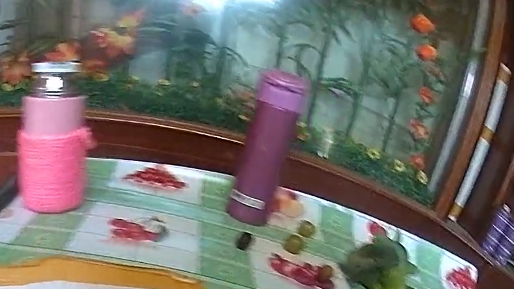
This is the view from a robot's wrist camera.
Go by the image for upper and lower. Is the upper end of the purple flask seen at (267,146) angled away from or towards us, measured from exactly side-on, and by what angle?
10° towards us
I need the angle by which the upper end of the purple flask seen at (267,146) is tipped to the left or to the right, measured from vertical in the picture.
17° to the right
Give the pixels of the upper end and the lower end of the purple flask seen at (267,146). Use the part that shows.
(289,72) and (242,222)
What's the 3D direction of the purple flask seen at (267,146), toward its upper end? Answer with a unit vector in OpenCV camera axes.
x=0.30, y=-0.94, z=-0.18
